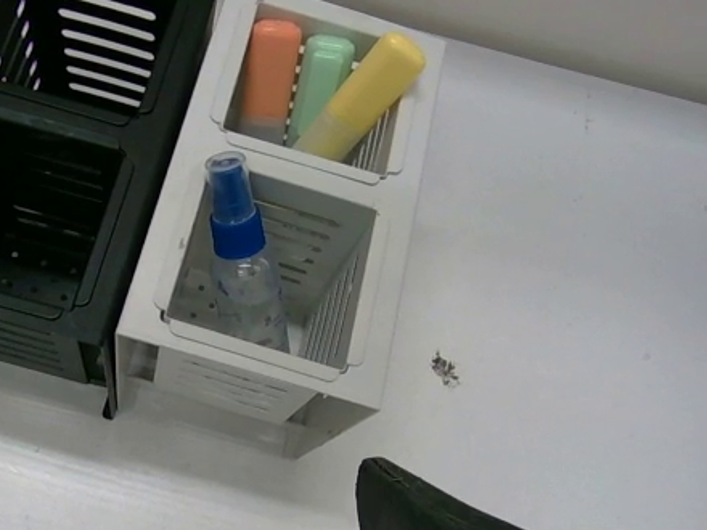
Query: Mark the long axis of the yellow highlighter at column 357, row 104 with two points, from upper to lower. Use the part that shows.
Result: column 413, row 41 and column 308, row 161
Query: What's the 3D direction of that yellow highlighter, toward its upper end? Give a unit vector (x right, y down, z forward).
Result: x=0.68, y=-0.63, z=-0.39
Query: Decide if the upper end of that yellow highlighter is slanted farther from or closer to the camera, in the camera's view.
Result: Closer.
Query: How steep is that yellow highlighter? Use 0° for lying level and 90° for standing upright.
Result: 55°.
